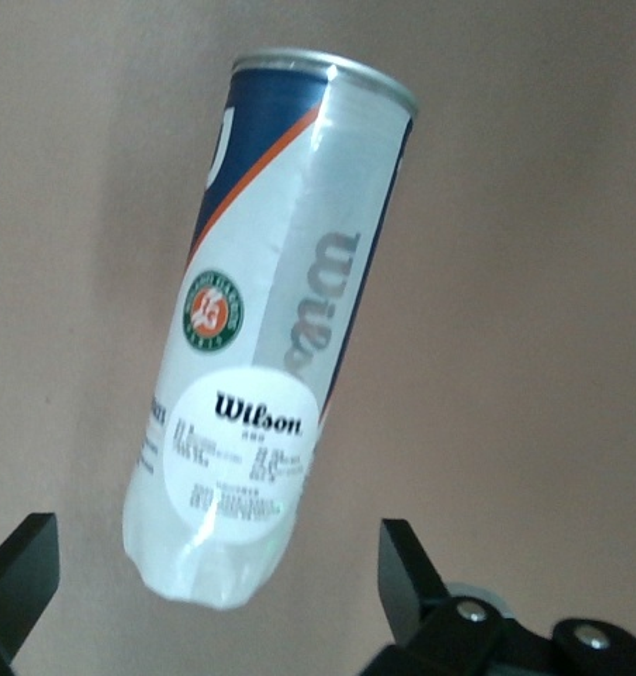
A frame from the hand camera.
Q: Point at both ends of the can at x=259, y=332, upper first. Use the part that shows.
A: x=335, y=55 and x=184, y=602
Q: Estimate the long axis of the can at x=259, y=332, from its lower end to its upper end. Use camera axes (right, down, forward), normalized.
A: (0.28, -0.95, -0.12)
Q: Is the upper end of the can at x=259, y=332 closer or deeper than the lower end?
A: closer
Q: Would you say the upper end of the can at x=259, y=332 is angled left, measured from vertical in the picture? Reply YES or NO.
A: NO
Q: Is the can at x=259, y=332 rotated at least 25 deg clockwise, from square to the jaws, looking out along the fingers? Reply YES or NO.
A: NO
